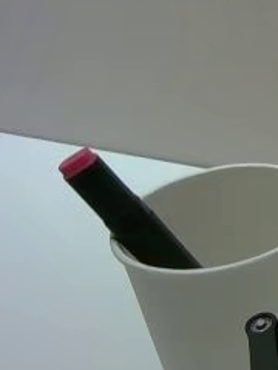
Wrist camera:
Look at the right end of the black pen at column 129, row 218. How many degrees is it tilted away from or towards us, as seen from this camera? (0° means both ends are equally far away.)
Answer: 15 degrees away
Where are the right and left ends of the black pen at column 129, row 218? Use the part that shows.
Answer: column 189, row 276 and column 67, row 158
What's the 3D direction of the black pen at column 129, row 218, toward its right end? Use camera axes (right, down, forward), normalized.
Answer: x=0.65, y=0.73, z=0.24
